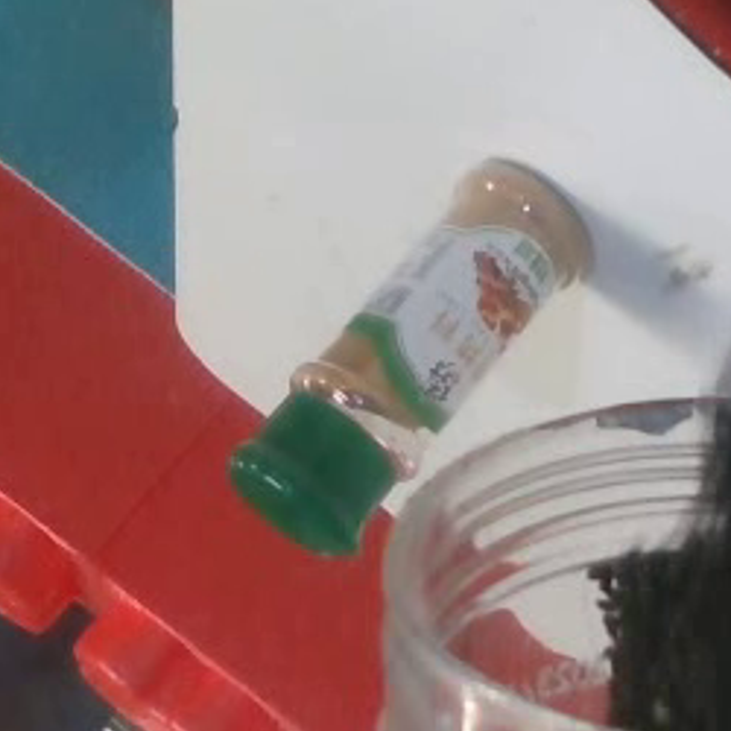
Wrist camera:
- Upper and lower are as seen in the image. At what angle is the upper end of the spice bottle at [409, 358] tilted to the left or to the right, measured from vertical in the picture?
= 40° to the right.
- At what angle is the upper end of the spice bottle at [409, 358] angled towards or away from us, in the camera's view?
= 20° away from us.
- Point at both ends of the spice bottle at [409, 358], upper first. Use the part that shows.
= [552, 187] and [272, 522]
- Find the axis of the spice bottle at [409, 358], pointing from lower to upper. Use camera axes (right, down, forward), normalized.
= x=0.61, y=-0.72, z=0.31
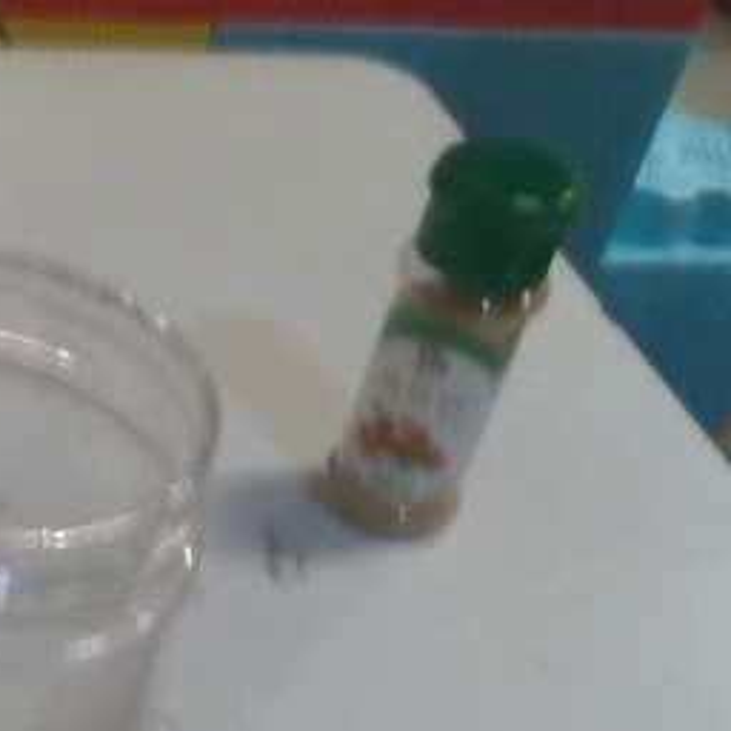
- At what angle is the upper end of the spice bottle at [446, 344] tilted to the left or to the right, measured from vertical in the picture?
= 20° to the right.
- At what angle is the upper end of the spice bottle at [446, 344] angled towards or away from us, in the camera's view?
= 28° towards us.
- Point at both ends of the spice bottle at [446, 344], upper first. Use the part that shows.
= [520, 145] and [376, 532]
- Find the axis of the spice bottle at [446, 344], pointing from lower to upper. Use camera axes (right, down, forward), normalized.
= x=0.25, y=-0.84, z=-0.48
